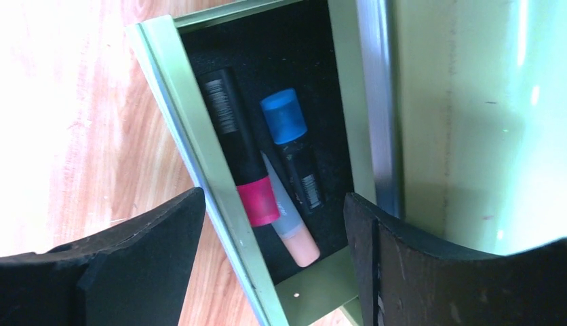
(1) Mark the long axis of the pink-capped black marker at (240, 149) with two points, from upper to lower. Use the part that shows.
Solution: (212, 71) and (266, 224)
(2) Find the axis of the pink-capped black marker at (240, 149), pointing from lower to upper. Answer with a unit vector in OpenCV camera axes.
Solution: [-0.28, -0.91, -0.30]
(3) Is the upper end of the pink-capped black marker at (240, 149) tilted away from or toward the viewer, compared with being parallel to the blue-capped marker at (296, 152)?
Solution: away
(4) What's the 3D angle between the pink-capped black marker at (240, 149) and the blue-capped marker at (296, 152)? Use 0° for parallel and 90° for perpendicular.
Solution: 15 deg
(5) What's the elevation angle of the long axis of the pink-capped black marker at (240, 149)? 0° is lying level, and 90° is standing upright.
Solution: 11 deg
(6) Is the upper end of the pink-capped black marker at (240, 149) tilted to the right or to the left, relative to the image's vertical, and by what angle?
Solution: 19 deg left
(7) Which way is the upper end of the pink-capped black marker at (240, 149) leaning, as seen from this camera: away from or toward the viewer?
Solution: toward
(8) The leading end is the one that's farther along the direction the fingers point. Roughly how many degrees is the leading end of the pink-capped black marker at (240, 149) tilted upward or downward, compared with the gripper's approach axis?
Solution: 58 deg up
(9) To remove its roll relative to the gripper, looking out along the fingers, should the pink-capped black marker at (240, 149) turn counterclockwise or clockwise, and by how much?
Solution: turn it 18 deg CW
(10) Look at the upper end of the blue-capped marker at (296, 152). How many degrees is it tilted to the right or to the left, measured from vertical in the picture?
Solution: 19 deg left
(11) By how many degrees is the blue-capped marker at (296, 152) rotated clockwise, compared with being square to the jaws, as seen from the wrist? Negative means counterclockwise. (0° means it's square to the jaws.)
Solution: -18
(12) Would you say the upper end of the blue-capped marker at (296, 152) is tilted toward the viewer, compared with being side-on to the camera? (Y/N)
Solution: Y
